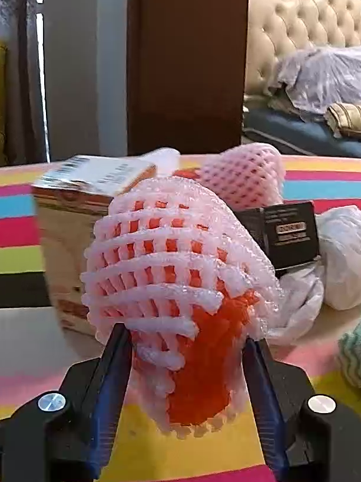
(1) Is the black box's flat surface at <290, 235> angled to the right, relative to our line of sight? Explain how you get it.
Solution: Normal (right, down, forward): (0.16, -0.01, -0.99)
Result: Yep.
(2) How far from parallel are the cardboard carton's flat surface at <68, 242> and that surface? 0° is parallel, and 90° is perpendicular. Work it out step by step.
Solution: Normal (right, down, forward): (-0.29, 0.48, -0.83)
Other normal: (0.16, -0.01, -0.99)
Result: 40 degrees.
